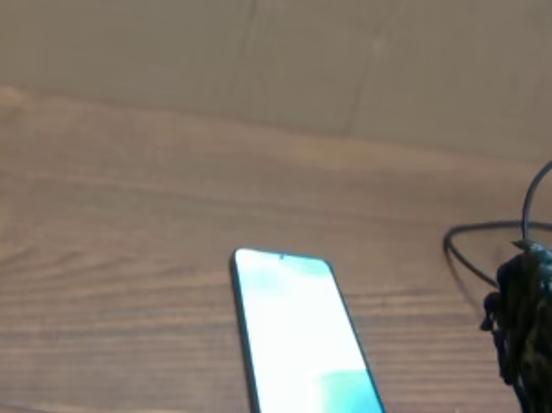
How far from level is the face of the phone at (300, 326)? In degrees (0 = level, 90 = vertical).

1 degree

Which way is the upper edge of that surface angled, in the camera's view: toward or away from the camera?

away

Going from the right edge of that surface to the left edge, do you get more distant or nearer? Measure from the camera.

nearer

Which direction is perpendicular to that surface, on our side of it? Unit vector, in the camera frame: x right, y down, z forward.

x=0.26, y=-0.81, z=-0.52

